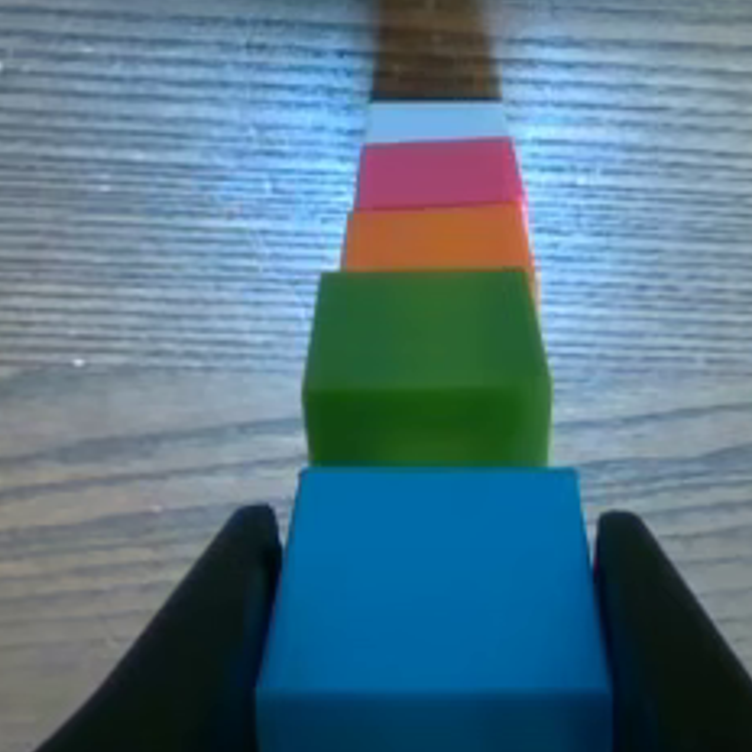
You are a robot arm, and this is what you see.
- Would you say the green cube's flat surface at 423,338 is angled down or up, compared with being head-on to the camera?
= up
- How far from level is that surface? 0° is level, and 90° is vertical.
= 86°
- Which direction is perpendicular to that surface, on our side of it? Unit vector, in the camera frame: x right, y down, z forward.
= (-0.09, -0.80, -0.59)
